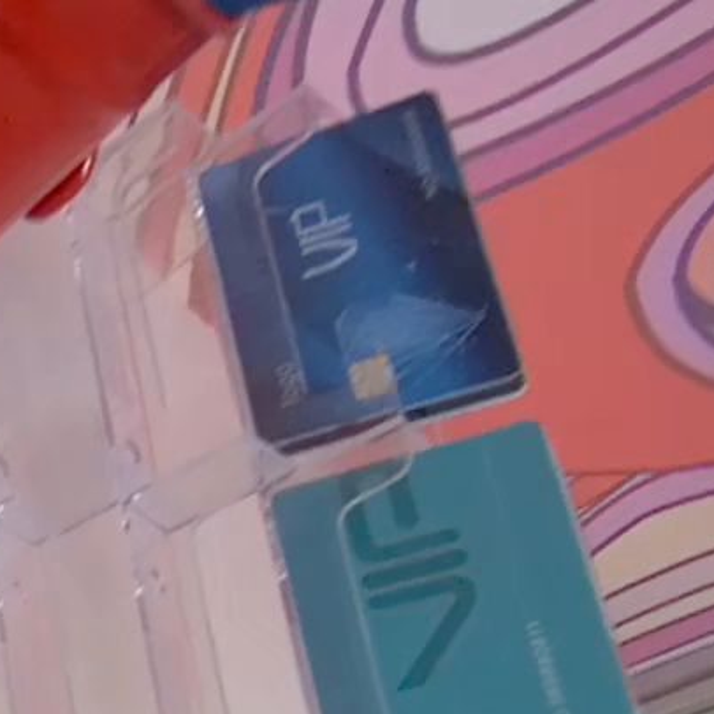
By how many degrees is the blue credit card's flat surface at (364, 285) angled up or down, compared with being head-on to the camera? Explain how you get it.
Normal (right, down, forward): x=0.05, y=-0.68, z=-0.73
Result: up by 45 deg
